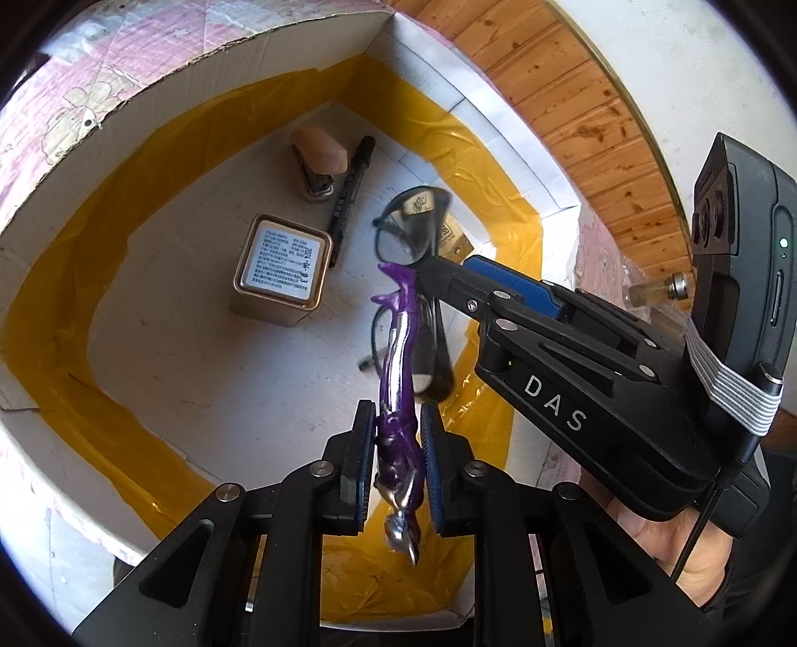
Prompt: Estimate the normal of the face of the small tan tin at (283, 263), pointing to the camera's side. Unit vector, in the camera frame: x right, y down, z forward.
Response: x=0.54, y=-0.14, z=-0.83

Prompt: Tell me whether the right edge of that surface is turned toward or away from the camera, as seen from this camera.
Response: away from the camera

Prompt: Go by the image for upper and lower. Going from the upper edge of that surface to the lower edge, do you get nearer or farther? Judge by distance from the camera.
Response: nearer

